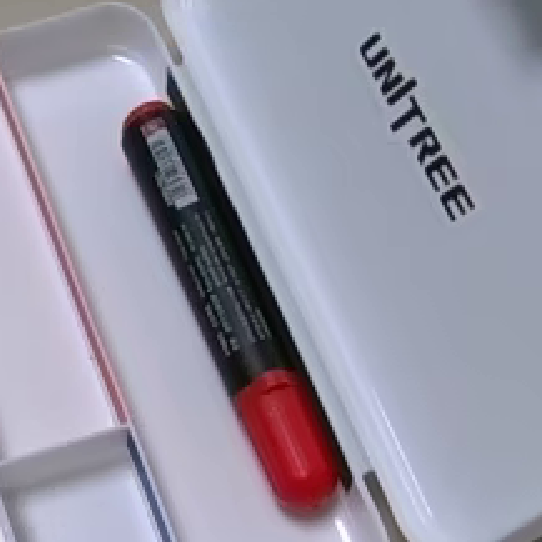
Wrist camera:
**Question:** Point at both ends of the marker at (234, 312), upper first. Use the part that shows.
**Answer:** (142, 105) and (321, 508)

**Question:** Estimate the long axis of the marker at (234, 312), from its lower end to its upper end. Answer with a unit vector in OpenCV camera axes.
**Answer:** [-0.39, -0.79, 0.47]

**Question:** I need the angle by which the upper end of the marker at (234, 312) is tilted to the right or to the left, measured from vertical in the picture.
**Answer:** left by 24°

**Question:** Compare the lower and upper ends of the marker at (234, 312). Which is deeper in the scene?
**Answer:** upper

